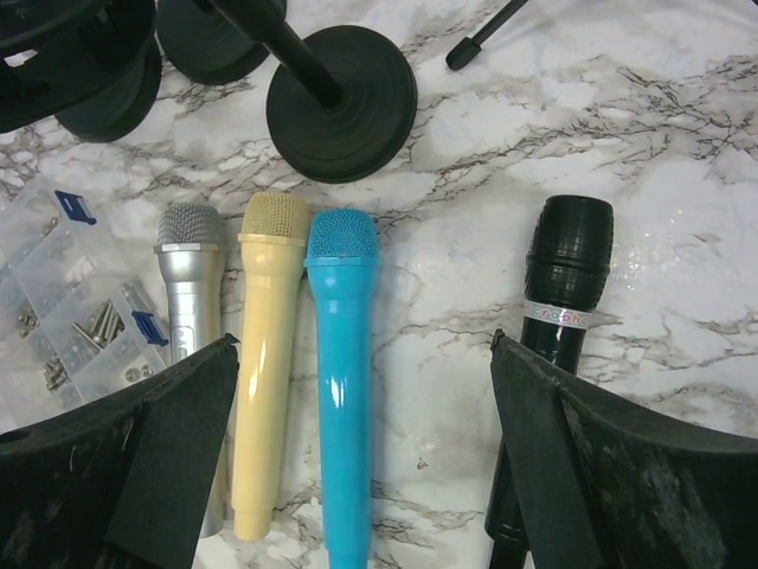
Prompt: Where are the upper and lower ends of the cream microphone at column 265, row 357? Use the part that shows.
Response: column 280, row 193 and column 250, row 539

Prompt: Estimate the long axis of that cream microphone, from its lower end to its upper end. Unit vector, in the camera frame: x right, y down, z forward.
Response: [0.11, -0.99, -0.06]

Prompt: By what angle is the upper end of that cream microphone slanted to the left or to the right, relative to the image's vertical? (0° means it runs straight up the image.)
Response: right by 5 degrees

